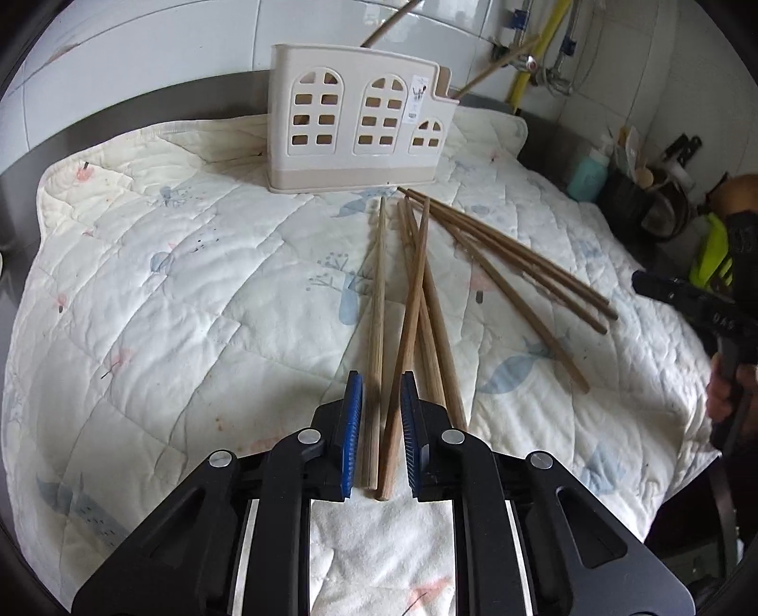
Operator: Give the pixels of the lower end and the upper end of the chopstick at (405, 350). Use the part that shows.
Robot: (376, 499) and (428, 199)
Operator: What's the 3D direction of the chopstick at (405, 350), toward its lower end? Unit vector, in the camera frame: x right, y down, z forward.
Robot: [-0.19, 0.73, -0.66]
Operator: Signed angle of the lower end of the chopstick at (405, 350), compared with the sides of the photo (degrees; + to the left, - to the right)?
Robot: 10
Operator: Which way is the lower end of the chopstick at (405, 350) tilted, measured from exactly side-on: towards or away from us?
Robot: Towards us.
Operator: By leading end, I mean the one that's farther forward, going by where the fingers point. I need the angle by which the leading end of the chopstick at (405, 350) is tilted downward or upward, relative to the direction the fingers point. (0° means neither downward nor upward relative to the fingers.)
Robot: Upward by 32 degrees.
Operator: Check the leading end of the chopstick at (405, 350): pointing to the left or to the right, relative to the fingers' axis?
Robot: To the right.
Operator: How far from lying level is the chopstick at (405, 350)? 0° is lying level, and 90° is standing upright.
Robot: 0 degrees.
